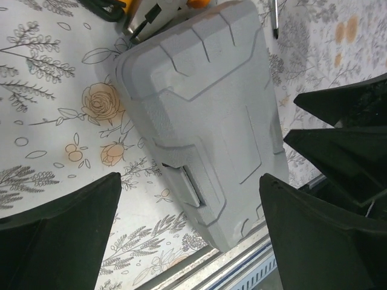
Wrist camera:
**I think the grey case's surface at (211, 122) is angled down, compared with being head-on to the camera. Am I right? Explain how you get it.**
Normal (right, down, forward): x=0.59, y=0.24, z=-0.77
Result: yes

